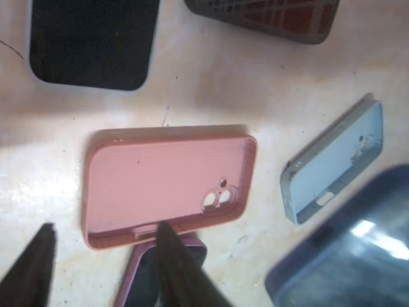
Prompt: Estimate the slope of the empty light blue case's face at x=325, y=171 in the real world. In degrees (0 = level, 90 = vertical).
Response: 1 degree

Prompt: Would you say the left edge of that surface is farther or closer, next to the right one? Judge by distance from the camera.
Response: Closer

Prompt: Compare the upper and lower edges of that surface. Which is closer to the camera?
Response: Upper

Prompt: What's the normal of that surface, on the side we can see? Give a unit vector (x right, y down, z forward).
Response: [0.66, 0.37, -0.66]

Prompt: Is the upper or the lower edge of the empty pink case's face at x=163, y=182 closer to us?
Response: Upper

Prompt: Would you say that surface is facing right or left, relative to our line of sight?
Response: Right

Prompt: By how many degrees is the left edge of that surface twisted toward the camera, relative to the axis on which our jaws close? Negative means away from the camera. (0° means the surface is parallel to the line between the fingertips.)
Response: 19

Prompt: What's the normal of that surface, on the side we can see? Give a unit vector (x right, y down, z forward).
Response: [0.67, 0.37, -0.64]

